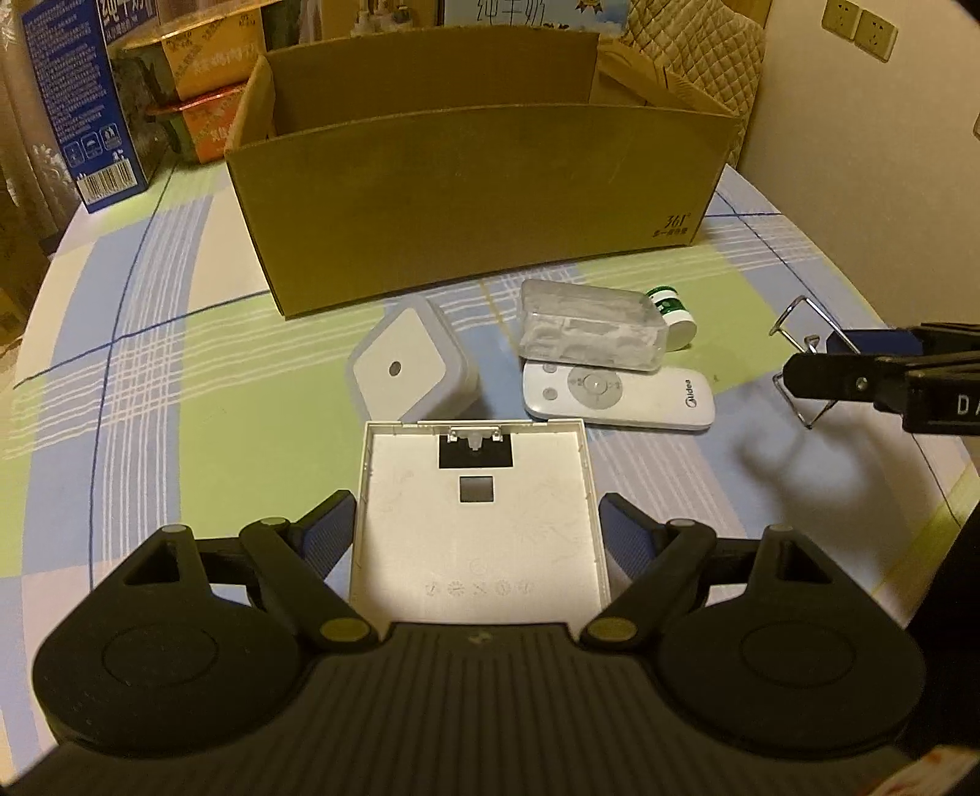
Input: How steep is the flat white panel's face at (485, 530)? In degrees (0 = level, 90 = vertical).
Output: 5°.
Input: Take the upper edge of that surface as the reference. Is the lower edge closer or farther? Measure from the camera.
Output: Closer.
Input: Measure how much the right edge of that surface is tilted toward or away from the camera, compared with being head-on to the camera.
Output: Toward by 1°.
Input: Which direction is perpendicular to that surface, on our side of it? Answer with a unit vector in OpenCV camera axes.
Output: [0.00, -0.58, -0.82]
